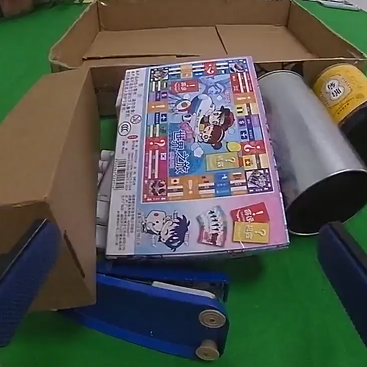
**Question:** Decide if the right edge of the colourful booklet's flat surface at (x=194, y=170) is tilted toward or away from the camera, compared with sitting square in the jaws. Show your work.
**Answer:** Normal (right, down, forward): x=-0.15, y=-0.44, z=-0.88
Line between the fingertips: x=1.00, y=0.00, z=0.00
Result: toward the camera

